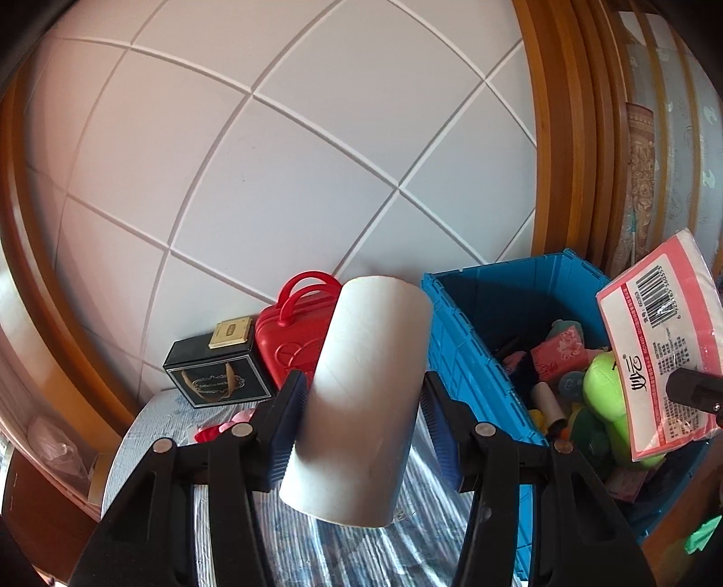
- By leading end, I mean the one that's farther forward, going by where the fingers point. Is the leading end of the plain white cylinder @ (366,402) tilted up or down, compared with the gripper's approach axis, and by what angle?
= 44° up
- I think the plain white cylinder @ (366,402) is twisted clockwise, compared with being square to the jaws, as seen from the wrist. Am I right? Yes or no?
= yes
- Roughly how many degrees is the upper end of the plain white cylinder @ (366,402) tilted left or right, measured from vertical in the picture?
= 13° right
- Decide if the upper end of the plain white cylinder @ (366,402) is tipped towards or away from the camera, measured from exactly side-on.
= away from the camera
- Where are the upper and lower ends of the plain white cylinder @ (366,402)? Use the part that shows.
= (392,277) and (336,523)
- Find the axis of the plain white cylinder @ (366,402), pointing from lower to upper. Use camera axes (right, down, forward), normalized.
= x=0.22, y=-0.82, z=0.53
